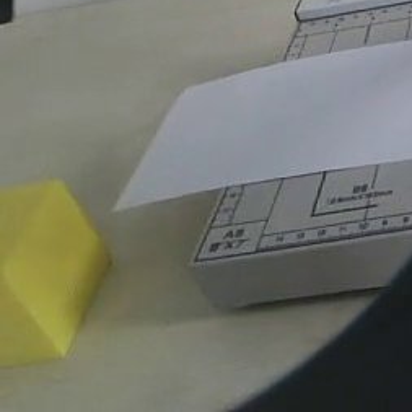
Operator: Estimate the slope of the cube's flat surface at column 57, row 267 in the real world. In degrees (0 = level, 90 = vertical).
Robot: 89 degrees
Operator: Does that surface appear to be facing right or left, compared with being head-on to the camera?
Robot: Right
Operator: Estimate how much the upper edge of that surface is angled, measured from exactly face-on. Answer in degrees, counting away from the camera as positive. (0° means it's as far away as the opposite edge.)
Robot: 8
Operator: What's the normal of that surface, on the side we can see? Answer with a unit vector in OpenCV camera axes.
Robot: x=0.89, y=-0.11, z=-0.45
